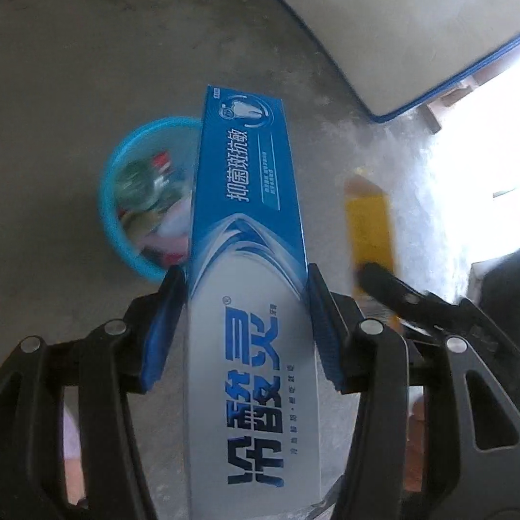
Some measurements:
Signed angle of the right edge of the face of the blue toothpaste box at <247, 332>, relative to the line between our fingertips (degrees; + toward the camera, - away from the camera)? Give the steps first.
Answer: Normal (right, down, forward): [0.32, -0.40, -0.86]
Line between the fingertips: [1.00, 0.00, 0.06]
Result: -15
